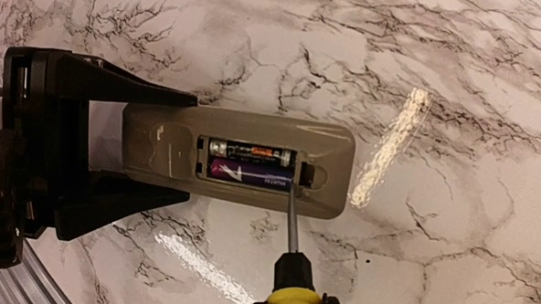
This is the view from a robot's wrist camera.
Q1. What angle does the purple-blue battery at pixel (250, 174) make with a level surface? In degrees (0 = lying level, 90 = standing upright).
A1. 5 deg

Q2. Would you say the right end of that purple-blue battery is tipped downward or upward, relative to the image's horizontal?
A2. down

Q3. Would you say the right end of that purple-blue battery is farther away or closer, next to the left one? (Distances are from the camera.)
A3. closer

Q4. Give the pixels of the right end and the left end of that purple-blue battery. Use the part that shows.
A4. (292, 181) and (209, 167)

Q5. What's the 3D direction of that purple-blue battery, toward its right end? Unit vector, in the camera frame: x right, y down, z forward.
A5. [0.98, 0.15, -0.16]

